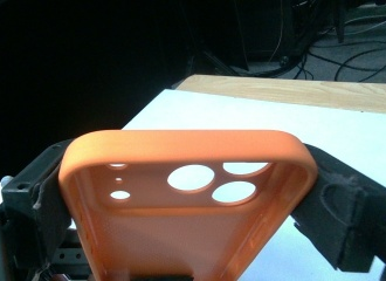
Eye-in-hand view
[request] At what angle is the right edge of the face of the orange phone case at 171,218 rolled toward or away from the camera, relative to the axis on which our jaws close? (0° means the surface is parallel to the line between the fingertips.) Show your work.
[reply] Normal (right, down, forward): [0.13, 0.65, -0.75]
Line between the fingertips: [0.99, 0.01, 0.16]
Result: 1 deg away from the camera
